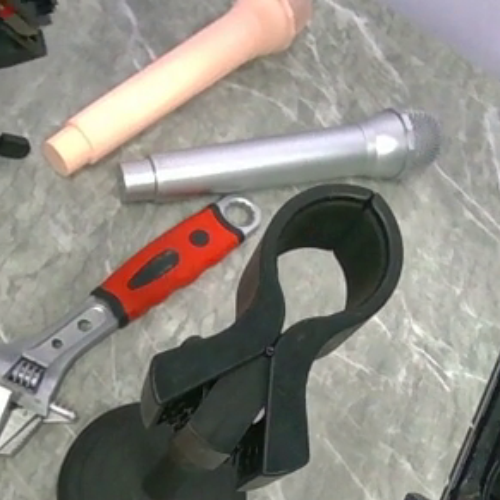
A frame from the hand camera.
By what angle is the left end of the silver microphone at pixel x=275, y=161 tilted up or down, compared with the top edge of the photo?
9 degrees down.

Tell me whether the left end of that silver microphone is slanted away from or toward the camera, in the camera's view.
Toward.

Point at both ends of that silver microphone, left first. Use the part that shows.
x=118, y=185 and x=440, y=137

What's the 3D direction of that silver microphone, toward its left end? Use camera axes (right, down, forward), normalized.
(-0.93, 0.16, -0.34)

